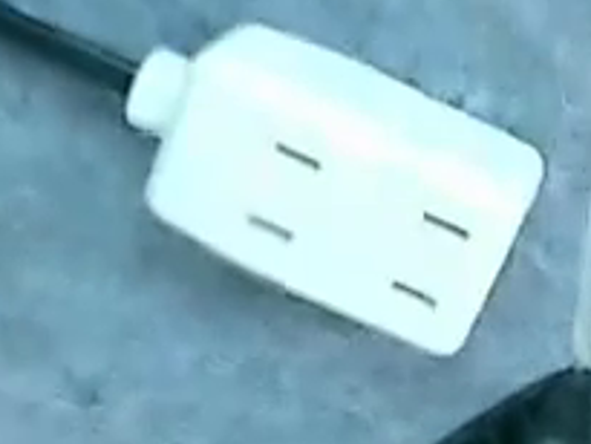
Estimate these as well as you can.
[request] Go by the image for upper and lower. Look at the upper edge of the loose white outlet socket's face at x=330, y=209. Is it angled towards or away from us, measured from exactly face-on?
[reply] Towards.
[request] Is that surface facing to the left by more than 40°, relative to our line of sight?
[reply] No.
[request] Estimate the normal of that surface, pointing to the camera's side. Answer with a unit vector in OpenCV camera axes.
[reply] x=-0.37, y=0.32, z=-0.87
